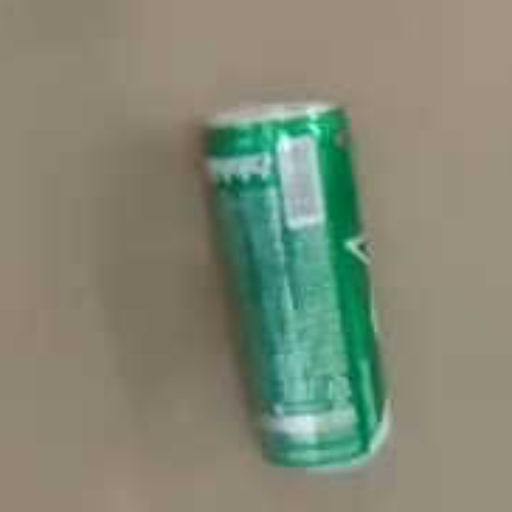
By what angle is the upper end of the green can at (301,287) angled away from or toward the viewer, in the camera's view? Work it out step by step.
Ends: upper (272,103); lower (334,469)
Axis, lower to upper (right, down, forward): x=-0.18, y=-0.97, z=-0.18
Result: 13° toward

